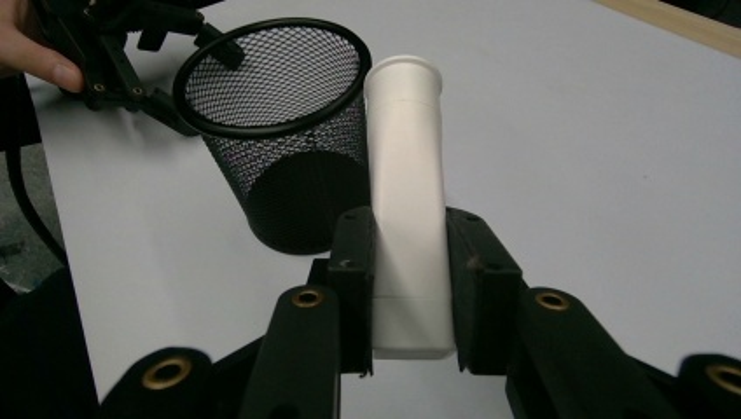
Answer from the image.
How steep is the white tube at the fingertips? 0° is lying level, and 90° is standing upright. 13°.
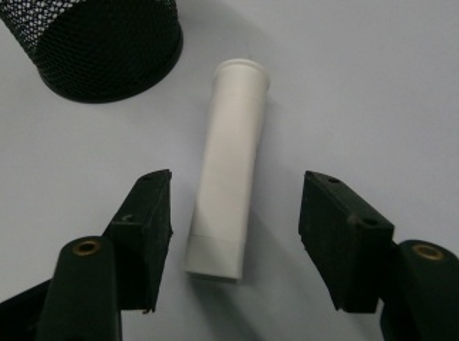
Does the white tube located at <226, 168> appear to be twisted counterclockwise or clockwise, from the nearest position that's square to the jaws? Clockwise.
